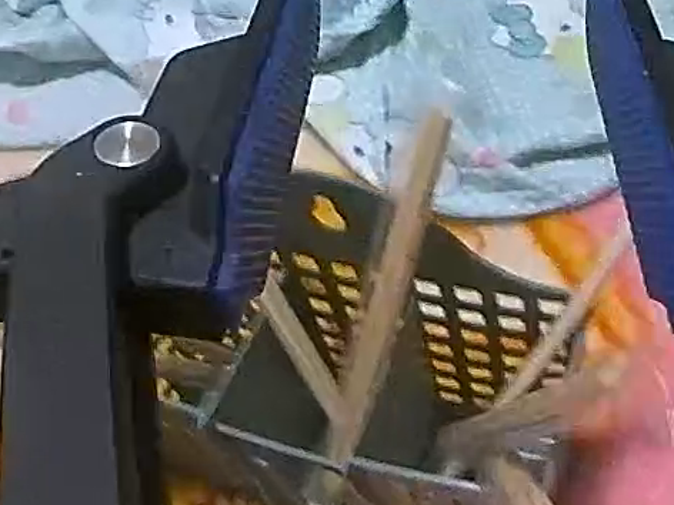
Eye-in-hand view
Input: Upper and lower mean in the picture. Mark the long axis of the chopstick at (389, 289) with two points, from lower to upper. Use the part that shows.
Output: (337, 467) and (439, 107)
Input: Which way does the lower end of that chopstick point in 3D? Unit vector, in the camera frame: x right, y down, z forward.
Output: x=-0.18, y=0.76, z=0.62
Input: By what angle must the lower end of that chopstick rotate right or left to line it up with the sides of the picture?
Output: turn it 16 degrees right
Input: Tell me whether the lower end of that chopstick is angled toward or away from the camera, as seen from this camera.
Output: away from the camera
